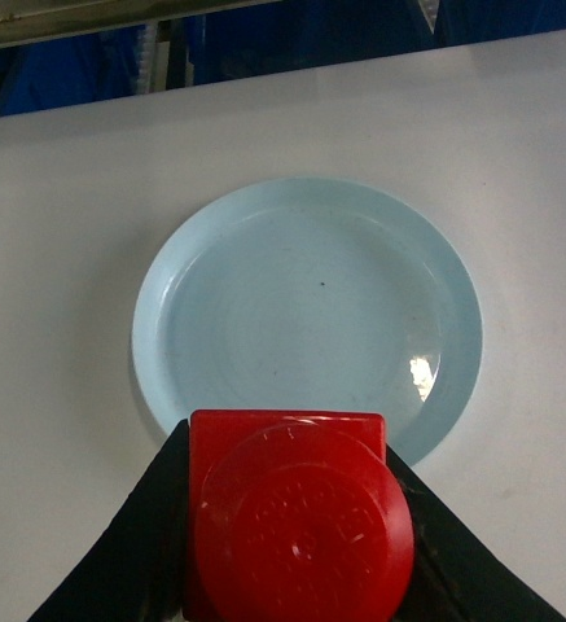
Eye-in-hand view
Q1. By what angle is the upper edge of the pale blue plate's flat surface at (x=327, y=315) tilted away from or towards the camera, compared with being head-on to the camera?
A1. Away from the camera by 24 degrees

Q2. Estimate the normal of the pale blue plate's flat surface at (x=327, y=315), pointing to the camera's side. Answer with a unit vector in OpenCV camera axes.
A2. x=-0.04, y=-0.41, z=-0.91

